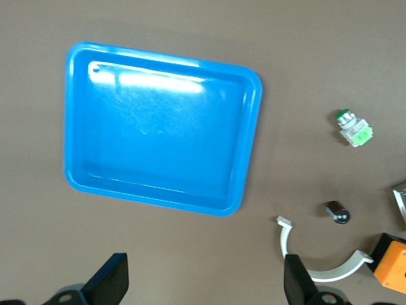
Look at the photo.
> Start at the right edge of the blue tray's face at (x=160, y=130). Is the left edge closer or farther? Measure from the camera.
farther
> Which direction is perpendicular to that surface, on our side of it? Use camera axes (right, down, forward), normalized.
(-0.12, 0.18, -0.98)
